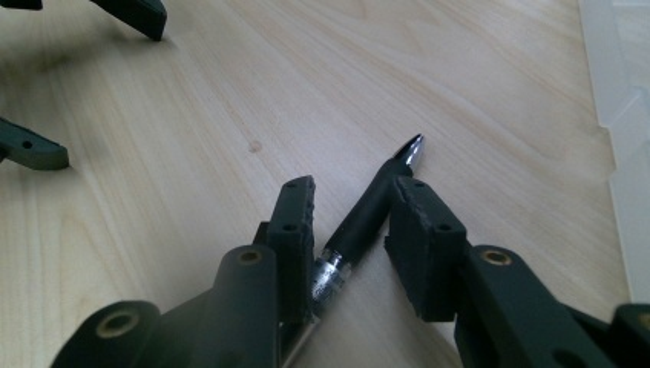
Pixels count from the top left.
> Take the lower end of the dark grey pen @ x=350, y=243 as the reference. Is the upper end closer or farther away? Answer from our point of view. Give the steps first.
Ends: upper x=415, y=131; lower x=280, y=363
Axis, lower to upper (right, down, forward): [0.52, -0.78, 0.36]
Result: farther away
